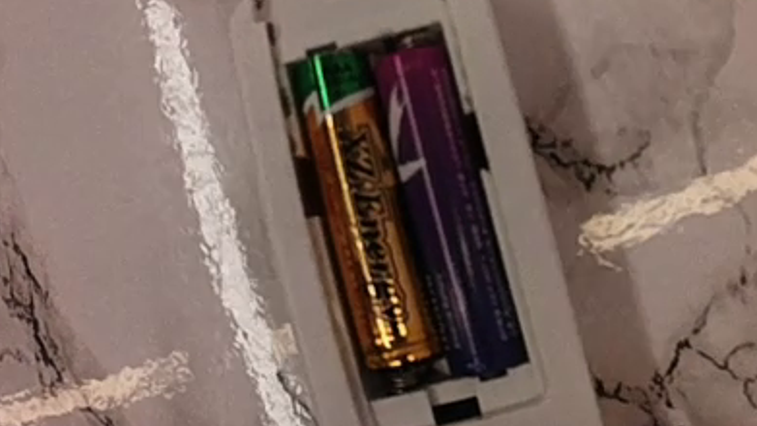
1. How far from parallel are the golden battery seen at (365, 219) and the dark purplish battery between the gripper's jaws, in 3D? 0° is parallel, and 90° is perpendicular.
1 deg
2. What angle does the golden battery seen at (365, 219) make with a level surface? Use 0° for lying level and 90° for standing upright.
1 deg
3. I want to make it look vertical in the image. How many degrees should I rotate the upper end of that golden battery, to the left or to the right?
turn it 13 deg to the right
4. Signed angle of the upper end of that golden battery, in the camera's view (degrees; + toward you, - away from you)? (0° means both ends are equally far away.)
-5
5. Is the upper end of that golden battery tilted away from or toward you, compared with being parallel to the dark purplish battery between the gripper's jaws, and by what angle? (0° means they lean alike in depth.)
1 deg away from me
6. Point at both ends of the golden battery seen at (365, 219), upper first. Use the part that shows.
(329, 50) and (407, 386)
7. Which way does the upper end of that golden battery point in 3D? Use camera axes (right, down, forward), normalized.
[-0.23, -0.97, 0.08]
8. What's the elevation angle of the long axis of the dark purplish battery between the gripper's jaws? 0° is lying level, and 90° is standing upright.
0 deg
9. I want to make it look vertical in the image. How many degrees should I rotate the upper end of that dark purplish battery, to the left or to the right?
turn it 14 deg to the right
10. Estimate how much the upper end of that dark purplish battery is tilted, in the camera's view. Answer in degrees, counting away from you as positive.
2
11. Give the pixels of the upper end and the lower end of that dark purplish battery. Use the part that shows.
(409, 45) and (492, 378)
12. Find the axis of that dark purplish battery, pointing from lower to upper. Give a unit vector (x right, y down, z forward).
[-0.23, -0.97, 0.06]
